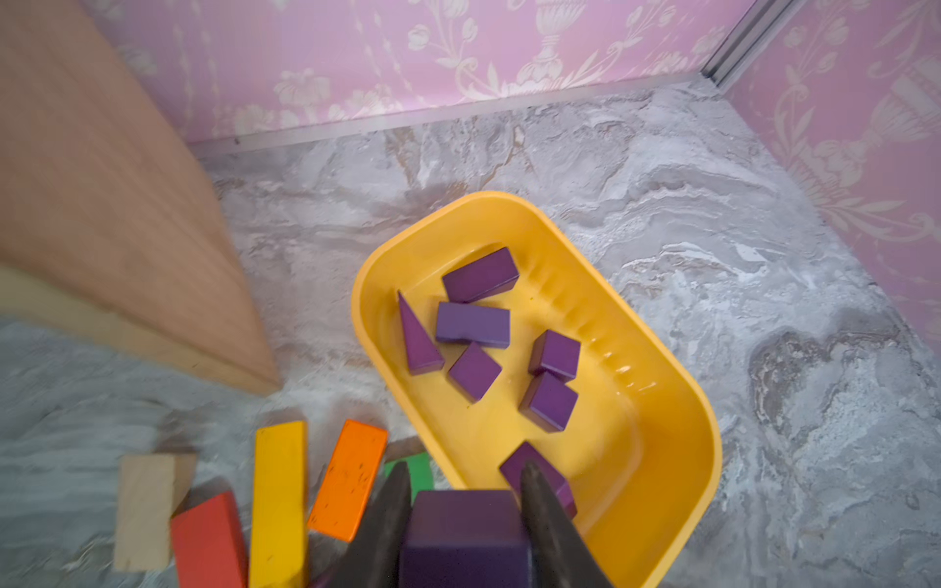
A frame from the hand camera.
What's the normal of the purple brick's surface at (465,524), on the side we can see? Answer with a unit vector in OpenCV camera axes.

[-0.01, -0.99, 0.10]

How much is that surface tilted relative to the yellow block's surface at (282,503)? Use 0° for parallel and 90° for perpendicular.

73°

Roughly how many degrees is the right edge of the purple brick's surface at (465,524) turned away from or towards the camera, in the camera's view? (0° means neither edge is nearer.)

1° towards

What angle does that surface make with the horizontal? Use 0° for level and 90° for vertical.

73°

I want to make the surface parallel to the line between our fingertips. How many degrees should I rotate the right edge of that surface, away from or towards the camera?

0°

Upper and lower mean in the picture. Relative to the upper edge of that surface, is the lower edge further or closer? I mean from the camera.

Closer

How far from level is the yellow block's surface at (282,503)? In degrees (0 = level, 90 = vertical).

1°

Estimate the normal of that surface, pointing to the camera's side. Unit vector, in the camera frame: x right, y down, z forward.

[0.15, -0.38, -0.91]

